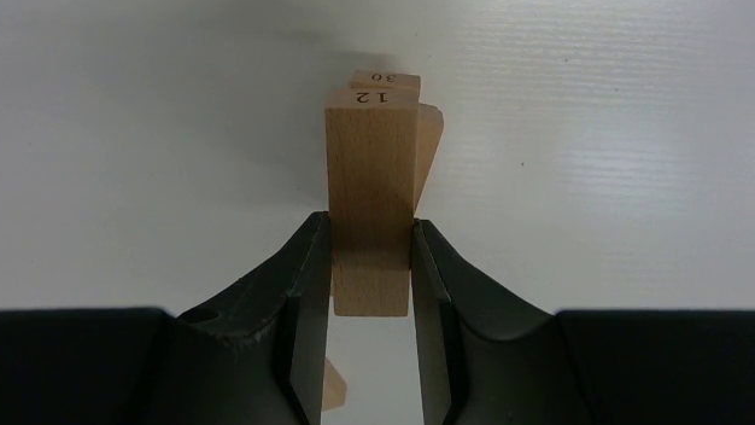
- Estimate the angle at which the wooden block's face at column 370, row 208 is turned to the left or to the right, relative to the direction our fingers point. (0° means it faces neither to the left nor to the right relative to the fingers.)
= 0 degrees.
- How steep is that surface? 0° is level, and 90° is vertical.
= 5 degrees.
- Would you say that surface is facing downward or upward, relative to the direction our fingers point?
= Upward.
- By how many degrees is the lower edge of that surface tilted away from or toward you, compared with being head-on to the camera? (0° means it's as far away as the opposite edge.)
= Away from me by 33 degrees.
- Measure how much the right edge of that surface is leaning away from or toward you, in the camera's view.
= 0 degrees.
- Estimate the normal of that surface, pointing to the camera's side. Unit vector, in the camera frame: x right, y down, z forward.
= (0.01, 0.55, -0.84)
